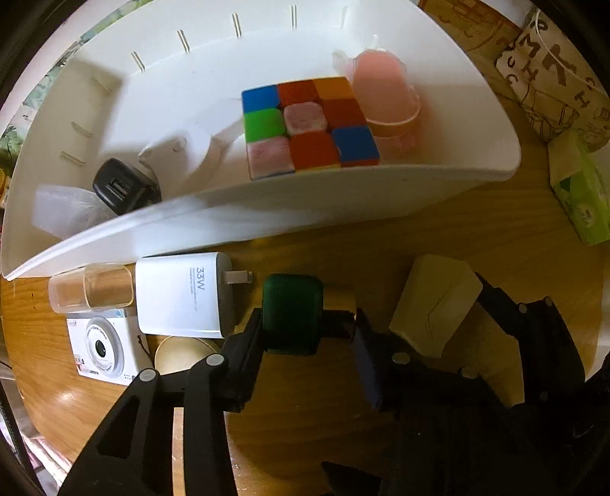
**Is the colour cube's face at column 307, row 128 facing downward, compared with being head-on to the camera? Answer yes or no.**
no

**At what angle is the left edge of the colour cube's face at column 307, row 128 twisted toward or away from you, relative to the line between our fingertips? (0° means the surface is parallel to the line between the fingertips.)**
1 degree toward me

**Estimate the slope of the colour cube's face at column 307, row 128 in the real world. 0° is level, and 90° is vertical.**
1 degree

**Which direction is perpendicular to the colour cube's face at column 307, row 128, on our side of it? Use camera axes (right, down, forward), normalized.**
x=0.03, y=-0.15, z=-0.99

